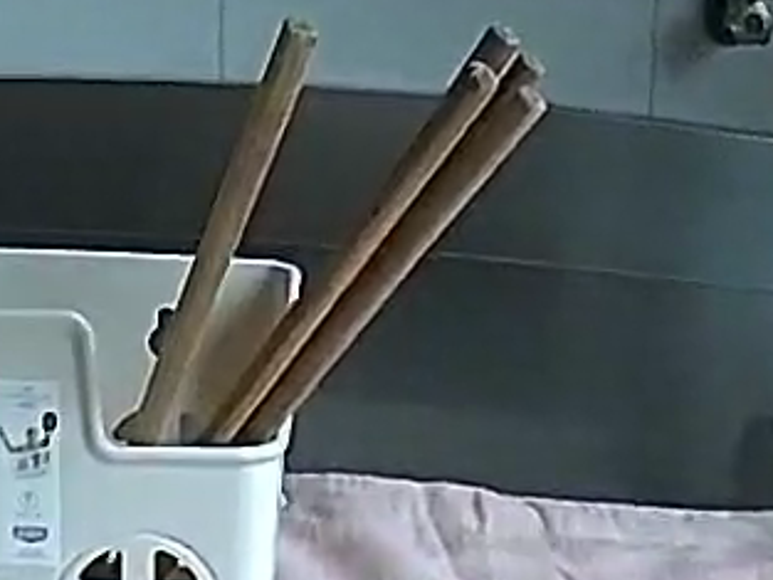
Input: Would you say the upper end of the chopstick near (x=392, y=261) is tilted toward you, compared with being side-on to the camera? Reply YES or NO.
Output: YES
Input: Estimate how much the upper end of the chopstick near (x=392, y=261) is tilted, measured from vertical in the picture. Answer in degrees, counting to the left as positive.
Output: -39
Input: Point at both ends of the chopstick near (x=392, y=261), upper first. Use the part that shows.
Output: (x=544, y=72) and (x=239, y=451)
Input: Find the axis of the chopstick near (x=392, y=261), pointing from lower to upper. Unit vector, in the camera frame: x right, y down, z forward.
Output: x=0.52, y=-0.63, z=-0.57
